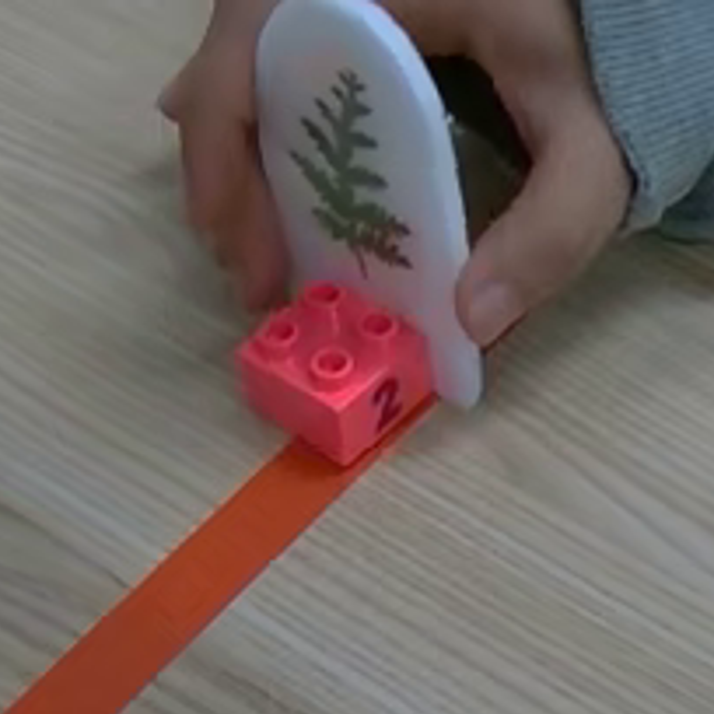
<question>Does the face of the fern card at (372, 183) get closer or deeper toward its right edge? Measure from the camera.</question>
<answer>closer</answer>
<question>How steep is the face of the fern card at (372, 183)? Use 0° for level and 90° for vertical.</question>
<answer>89°</answer>
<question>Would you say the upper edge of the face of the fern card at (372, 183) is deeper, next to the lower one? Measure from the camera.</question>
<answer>no</answer>
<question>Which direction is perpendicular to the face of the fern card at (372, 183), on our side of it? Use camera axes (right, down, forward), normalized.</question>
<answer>[-0.56, 0.61, -0.55]</answer>
